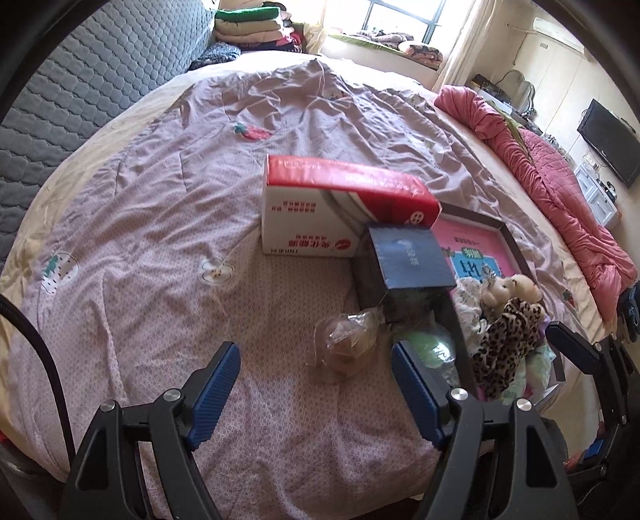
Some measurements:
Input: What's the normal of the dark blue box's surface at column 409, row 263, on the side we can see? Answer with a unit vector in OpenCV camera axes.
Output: [0.12, -0.61, -0.78]
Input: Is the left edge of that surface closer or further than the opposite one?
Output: closer
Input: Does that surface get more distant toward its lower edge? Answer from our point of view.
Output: no
